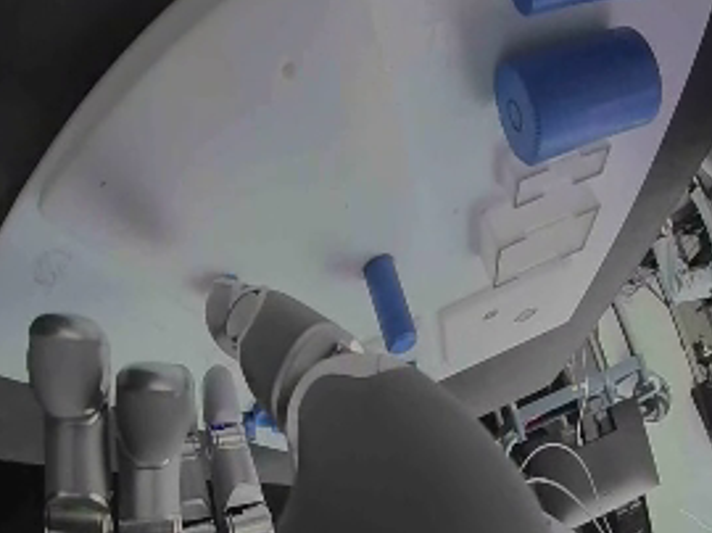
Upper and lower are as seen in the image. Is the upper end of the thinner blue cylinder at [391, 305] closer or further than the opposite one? Further
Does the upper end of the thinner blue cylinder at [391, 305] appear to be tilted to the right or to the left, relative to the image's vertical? To the left
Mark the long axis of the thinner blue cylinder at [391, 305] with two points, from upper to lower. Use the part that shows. [374, 260] and [408, 351]
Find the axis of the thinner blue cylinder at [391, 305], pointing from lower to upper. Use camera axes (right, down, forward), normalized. (-0.35, -0.77, 0.54)
